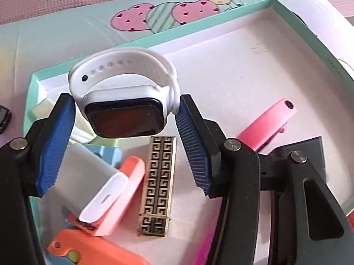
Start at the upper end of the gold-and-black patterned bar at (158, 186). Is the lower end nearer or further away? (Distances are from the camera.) nearer
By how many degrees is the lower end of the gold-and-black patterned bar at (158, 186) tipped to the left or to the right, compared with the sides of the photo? to the left by 7 deg
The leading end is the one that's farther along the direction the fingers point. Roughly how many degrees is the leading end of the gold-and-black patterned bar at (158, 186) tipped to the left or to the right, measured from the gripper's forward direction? to the right by 11 deg
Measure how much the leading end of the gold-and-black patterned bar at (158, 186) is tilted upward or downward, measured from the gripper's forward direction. upward by 30 deg
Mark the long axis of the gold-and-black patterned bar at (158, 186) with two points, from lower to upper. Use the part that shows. (151, 237) and (164, 135)
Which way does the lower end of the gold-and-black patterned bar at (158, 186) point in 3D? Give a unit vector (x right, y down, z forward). x=-0.04, y=0.92, z=-0.39
